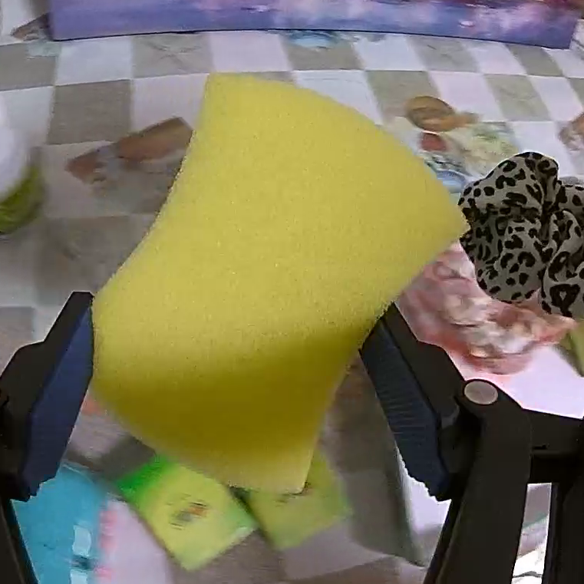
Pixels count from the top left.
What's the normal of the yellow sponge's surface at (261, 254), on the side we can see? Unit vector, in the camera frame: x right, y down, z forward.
x=0.11, y=0.00, z=-0.99
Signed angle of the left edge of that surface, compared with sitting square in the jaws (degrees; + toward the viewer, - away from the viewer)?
-3
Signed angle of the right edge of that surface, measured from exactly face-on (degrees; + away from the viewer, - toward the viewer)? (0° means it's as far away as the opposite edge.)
3
